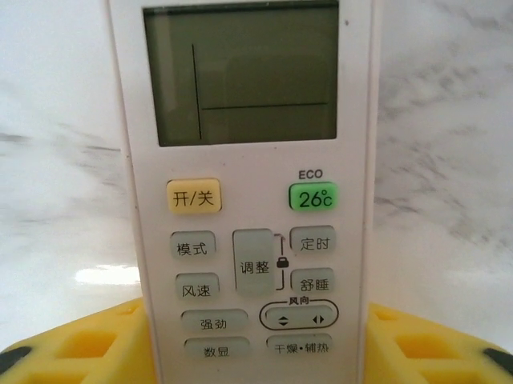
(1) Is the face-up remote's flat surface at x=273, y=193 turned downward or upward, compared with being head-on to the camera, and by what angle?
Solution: 14 degrees downward
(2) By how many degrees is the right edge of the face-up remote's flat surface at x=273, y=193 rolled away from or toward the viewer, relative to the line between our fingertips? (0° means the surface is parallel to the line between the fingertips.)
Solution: 0 degrees
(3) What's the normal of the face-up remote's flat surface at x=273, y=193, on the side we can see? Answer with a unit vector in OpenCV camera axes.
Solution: x=-0.01, y=0.24, z=-0.97
